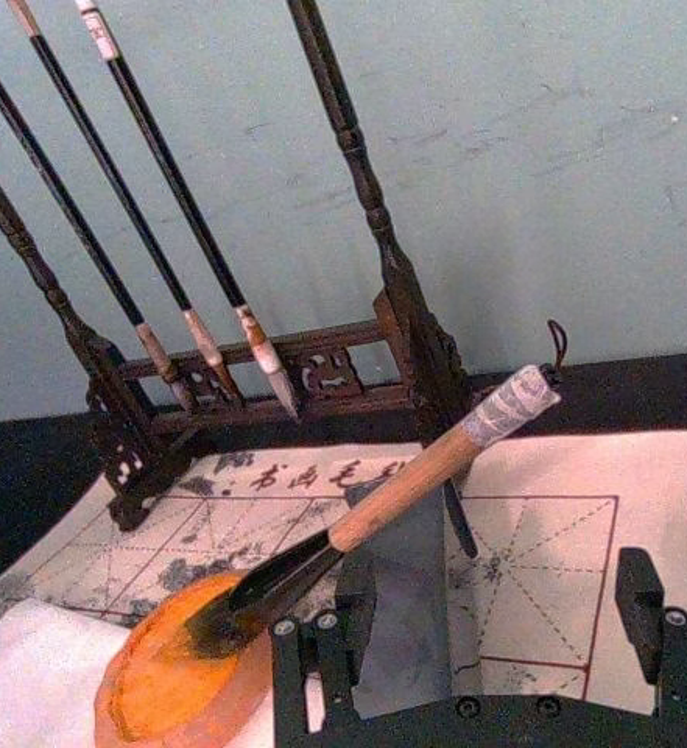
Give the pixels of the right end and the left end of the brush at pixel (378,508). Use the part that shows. (553,373) and (171,666)
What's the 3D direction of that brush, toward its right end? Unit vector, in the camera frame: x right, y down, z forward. x=0.52, y=-0.55, z=-0.65
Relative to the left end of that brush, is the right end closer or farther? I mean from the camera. Closer
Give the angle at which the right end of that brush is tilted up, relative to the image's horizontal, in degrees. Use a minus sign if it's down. 38
